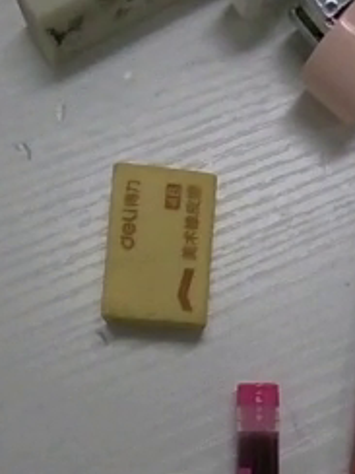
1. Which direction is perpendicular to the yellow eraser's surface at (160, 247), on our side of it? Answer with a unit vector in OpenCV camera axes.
[-0.03, -0.24, -0.97]
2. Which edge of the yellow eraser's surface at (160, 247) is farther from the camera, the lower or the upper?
The upper edge
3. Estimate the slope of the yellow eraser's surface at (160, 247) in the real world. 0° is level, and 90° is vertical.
1 degree
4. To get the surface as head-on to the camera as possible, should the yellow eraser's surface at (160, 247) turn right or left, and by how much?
Turn it right by 3 degrees
